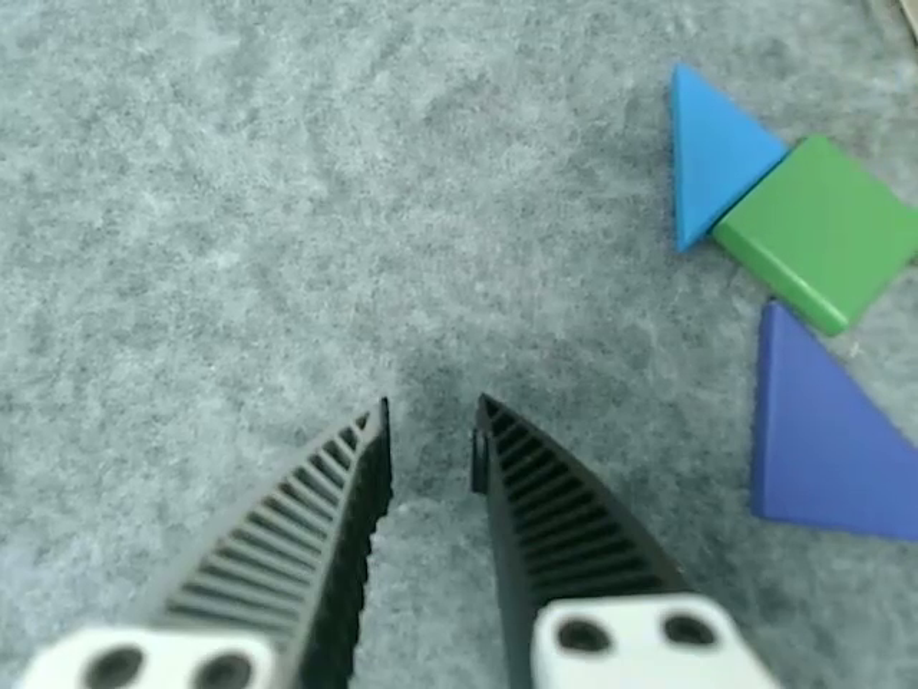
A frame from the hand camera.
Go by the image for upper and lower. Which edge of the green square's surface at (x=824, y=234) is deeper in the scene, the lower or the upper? the upper edge
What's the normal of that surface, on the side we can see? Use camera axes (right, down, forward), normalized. (0.00, -0.26, -0.96)
